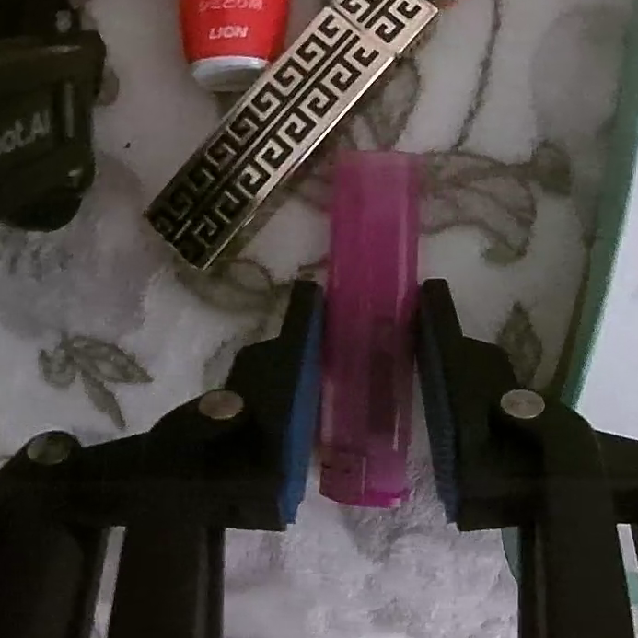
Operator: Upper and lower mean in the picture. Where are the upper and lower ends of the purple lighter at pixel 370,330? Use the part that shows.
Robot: 379,151 and 359,506
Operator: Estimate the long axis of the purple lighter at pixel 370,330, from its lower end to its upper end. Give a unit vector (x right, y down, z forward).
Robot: x=0.07, y=-1.00, z=0.01
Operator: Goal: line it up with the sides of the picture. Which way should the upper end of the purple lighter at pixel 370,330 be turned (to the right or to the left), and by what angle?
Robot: turn it 3 deg left
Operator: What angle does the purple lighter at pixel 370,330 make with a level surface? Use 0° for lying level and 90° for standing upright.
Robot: 8 deg
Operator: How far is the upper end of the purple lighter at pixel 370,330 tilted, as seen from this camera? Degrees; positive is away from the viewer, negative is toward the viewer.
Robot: 0
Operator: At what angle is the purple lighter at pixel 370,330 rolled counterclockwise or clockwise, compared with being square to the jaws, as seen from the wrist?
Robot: 4 deg CW
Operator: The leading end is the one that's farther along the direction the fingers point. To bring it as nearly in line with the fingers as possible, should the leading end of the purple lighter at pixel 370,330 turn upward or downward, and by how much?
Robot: turn it 57 deg down
